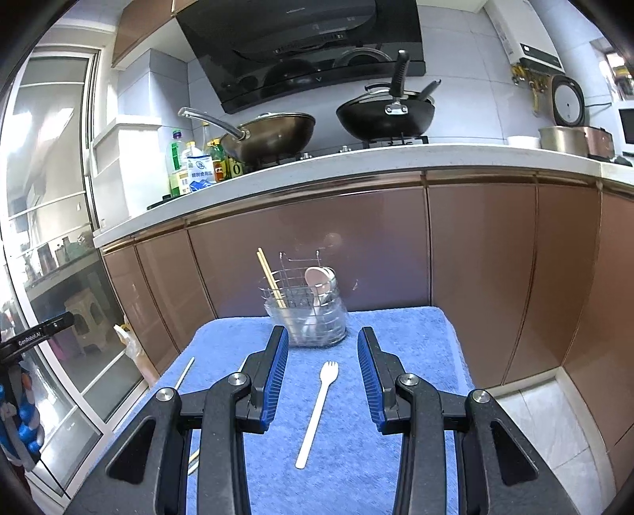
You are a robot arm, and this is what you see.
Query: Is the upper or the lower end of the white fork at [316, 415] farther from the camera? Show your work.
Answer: Ends: upper [332, 360]; lower [298, 468]
Axis, lower to upper (right, down, forward): (0.25, -0.38, 0.89)
Result: Upper.
